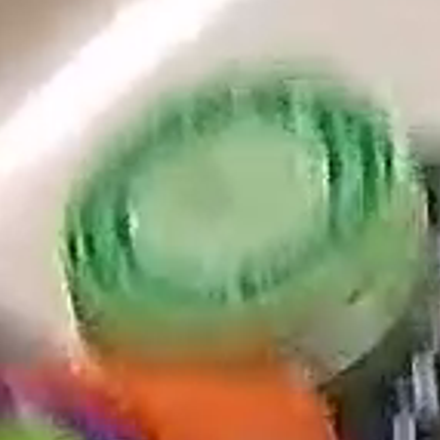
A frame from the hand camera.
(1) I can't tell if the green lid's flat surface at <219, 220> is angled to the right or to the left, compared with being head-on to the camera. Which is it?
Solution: Left.
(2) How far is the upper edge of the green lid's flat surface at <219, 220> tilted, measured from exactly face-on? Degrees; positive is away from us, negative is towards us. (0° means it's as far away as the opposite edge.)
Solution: 47
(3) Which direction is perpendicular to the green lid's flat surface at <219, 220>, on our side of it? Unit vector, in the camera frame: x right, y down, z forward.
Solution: x=-0.28, y=-0.71, z=-0.65
